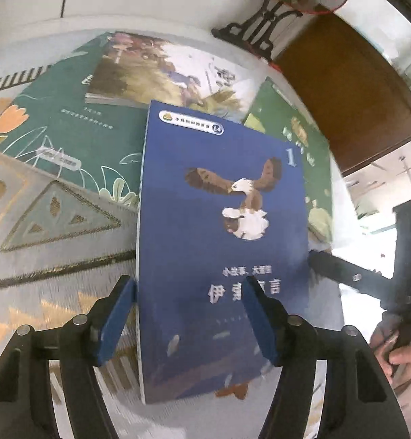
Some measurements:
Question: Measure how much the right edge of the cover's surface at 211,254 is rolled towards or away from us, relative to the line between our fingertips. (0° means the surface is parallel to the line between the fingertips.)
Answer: away from us by 20°

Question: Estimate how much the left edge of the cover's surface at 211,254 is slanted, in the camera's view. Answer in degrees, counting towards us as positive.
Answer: 27

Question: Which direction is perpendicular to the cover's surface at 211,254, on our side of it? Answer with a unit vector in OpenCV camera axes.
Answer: x=0.43, y=-0.20, z=-0.88

